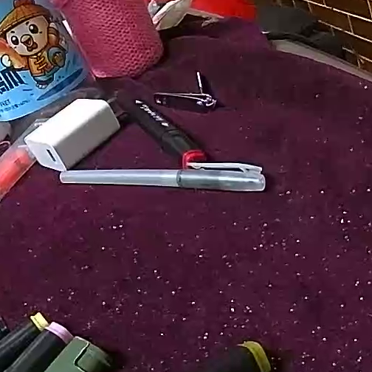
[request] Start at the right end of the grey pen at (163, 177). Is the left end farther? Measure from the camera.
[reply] yes
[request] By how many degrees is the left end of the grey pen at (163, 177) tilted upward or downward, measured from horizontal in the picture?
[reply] 0°
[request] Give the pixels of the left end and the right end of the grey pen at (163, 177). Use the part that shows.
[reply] (60, 179) and (265, 179)
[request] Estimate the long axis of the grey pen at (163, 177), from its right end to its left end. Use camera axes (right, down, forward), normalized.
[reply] (-0.84, 0.00, 0.54)
